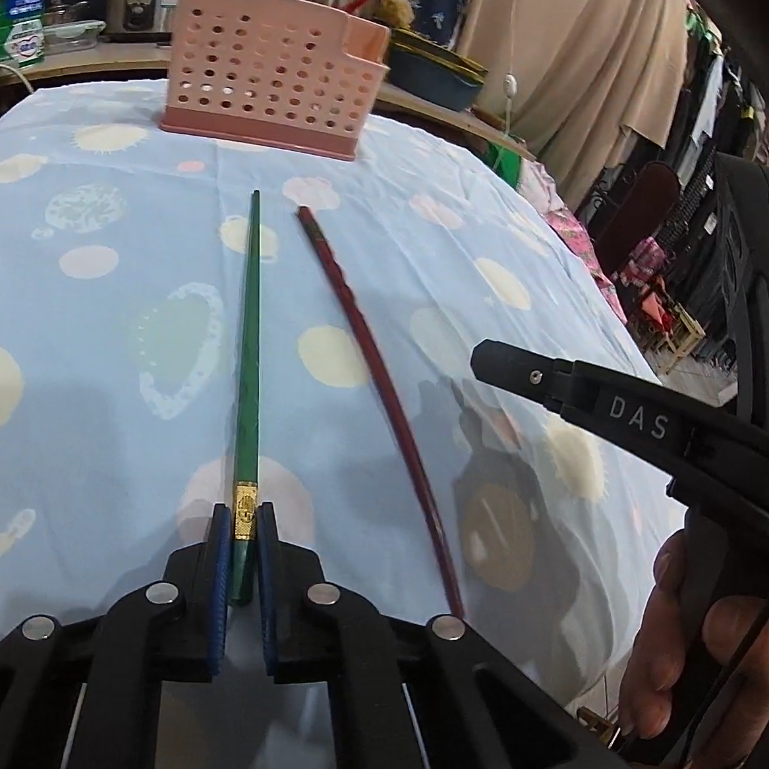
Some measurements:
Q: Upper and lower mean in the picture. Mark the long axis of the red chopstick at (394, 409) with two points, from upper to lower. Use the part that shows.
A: (299, 207) and (460, 620)
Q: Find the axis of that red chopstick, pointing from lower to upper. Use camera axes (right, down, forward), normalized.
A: [-0.34, -0.83, 0.45]
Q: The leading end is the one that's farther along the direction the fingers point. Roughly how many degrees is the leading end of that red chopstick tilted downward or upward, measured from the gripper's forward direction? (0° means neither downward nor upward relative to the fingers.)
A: Up by 45 degrees.
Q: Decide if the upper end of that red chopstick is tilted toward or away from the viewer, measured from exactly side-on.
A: Away.
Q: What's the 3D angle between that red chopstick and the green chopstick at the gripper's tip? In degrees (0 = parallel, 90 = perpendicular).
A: 13 degrees.
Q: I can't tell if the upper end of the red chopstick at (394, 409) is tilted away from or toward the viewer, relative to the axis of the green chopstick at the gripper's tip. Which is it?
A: Toward.
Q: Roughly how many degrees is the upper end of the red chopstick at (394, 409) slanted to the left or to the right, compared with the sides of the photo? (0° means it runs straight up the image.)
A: Left by 21 degrees.
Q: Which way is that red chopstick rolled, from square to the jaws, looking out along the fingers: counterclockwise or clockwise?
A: CCW.
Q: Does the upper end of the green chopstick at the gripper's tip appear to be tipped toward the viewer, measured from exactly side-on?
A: No.
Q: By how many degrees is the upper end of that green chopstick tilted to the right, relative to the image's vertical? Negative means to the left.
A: 2
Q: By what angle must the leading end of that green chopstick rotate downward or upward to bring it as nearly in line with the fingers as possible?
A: Turn it down by 41 degrees.
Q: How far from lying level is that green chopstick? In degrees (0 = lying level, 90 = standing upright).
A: 1 degree.
